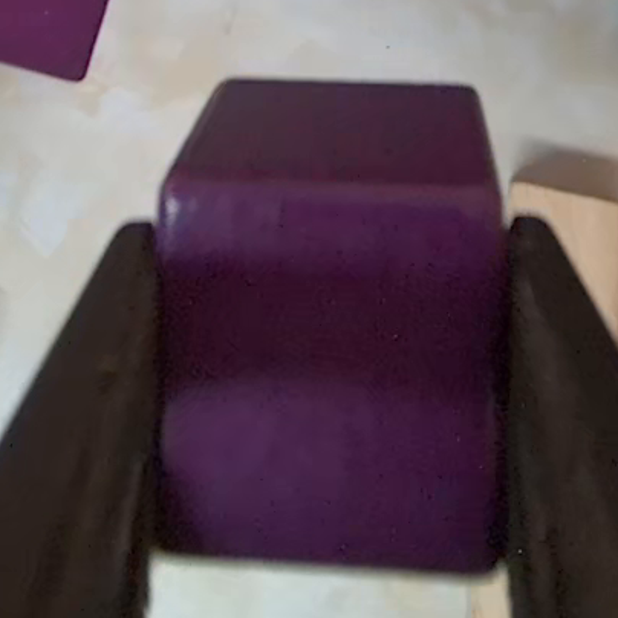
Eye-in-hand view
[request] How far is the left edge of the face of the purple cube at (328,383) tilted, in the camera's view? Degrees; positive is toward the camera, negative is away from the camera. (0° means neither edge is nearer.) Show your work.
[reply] Normal (right, down, forward): (-0.08, 0.40, -0.91)
Result: -4
